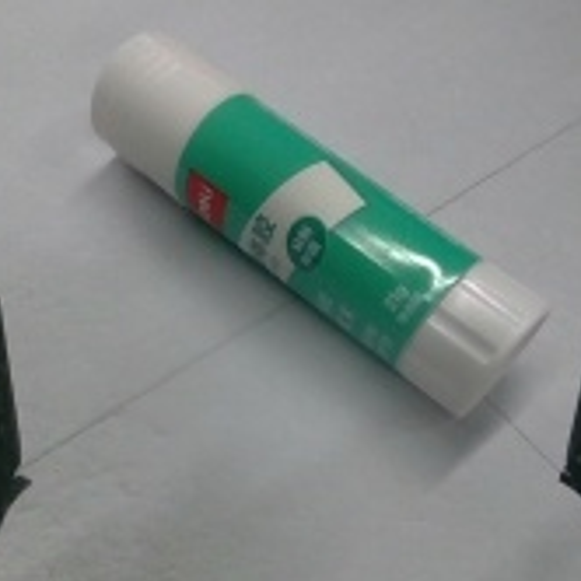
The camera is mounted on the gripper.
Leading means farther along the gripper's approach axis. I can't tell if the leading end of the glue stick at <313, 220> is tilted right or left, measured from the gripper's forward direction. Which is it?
left
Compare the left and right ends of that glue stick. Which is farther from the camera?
left
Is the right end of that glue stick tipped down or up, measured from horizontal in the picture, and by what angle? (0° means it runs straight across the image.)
38 degrees down
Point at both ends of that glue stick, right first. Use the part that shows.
<506, 371> and <109, 62>
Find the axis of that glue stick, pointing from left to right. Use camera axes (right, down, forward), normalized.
x=0.73, y=0.60, z=-0.32
